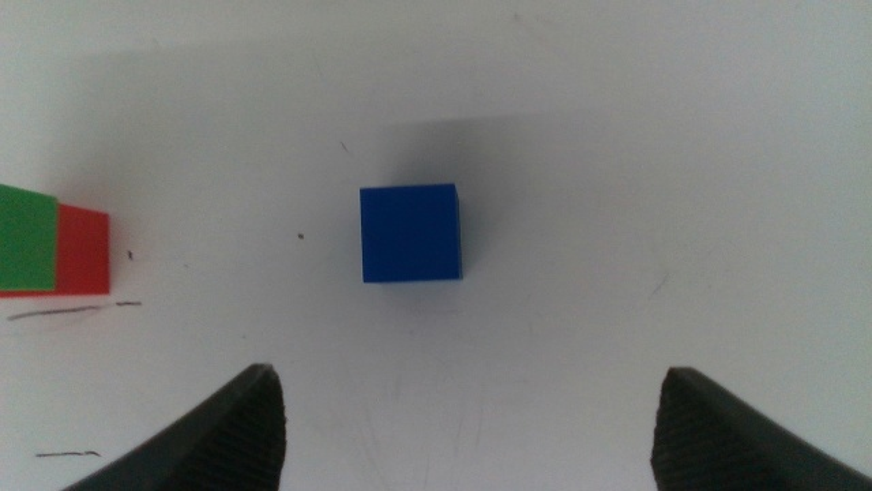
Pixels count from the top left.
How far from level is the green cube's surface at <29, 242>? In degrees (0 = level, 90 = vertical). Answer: 89°
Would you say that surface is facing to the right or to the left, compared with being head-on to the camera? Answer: right
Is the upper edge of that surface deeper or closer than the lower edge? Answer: deeper
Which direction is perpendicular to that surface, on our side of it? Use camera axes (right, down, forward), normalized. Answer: (0.99, -0.12, -0.09)
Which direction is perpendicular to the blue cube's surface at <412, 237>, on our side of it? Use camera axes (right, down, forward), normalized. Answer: (-0.06, -0.05, -1.00)
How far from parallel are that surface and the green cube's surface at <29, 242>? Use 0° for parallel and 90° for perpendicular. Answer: 88°
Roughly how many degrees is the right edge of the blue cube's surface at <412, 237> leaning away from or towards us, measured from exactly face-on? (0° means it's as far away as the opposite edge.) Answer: 6° towards
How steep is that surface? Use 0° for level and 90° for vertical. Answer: 1°
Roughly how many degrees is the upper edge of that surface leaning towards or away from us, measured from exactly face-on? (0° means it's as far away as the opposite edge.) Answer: 4° away
